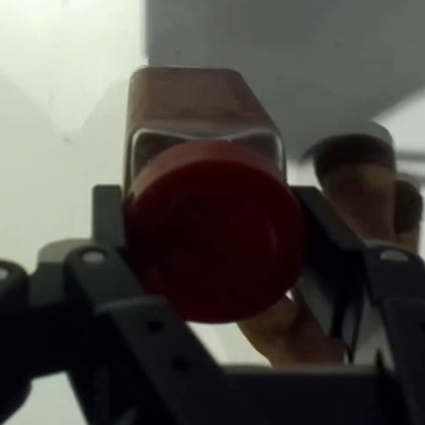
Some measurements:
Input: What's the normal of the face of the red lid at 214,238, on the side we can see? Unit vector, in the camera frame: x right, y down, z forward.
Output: x=0.07, y=0.38, z=-0.92
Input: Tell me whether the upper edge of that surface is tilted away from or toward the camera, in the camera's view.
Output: toward the camera
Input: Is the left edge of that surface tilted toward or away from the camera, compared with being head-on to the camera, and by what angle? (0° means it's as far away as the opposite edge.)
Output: 4° toward the camera
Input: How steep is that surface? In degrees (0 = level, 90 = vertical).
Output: 10°
